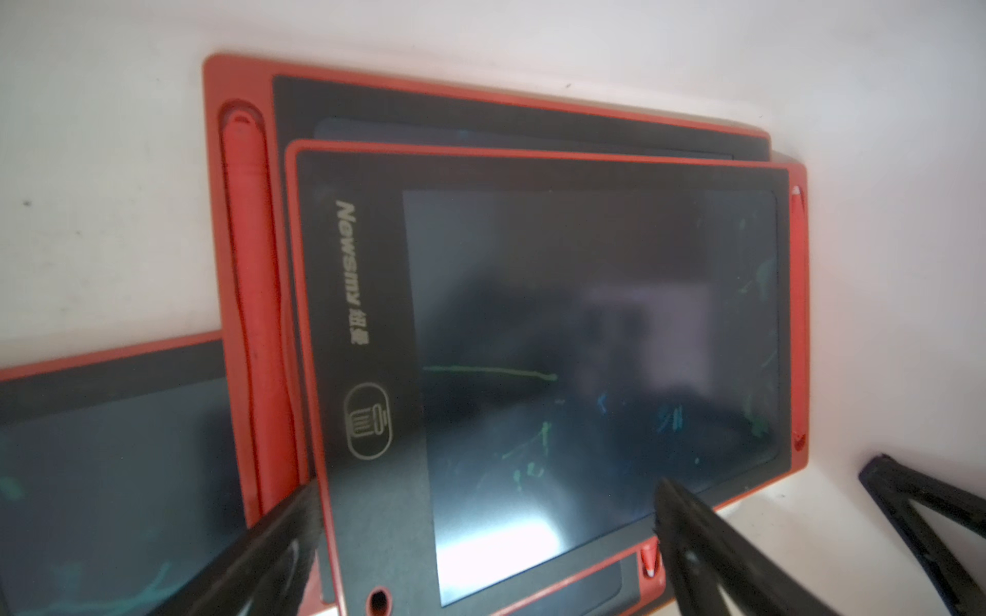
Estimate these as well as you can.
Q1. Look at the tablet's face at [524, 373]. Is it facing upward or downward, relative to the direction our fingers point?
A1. up

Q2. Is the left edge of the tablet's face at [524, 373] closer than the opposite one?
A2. yes

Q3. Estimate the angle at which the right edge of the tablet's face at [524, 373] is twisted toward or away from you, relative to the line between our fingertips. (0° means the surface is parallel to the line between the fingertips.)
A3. away by 22 degrees

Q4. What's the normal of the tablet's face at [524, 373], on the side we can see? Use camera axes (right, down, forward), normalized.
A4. [0.38, 0.07, -0.92]

